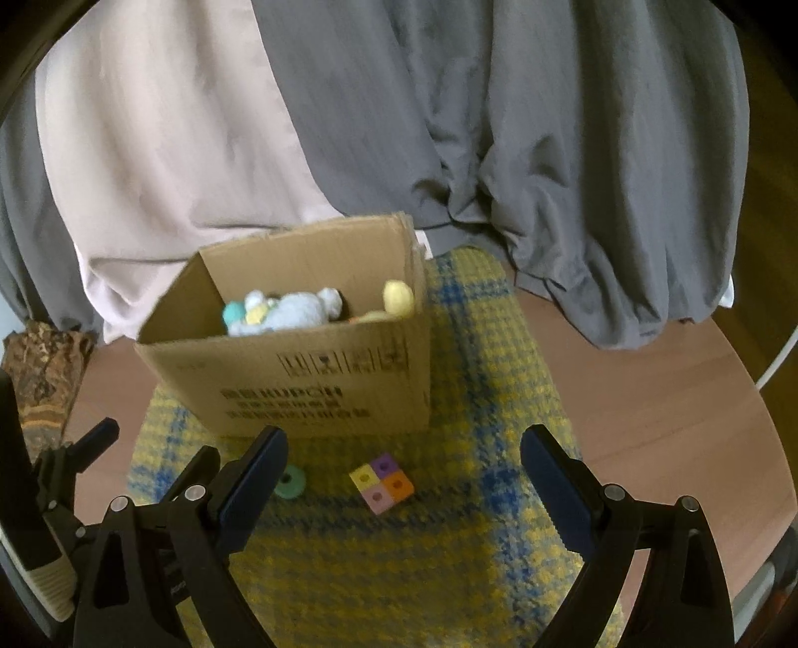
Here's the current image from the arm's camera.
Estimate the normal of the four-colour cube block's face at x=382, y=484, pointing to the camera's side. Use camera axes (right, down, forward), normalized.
(-0.08, -0.70, -0.71)
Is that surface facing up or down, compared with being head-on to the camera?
up
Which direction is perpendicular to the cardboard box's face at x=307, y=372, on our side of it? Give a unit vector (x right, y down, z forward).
(0.03, 0.71, -0.71)
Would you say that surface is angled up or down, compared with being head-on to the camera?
down
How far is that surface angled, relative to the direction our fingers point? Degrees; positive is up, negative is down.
-34
